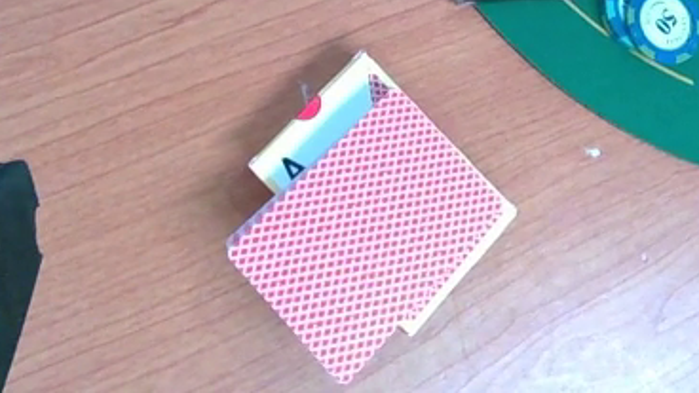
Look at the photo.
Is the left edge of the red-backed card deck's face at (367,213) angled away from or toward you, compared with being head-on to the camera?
toward
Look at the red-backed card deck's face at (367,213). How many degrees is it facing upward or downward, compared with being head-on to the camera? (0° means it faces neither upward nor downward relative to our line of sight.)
5° down
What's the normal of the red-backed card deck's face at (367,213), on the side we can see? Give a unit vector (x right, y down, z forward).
[0.22, 0.06, -0.97]
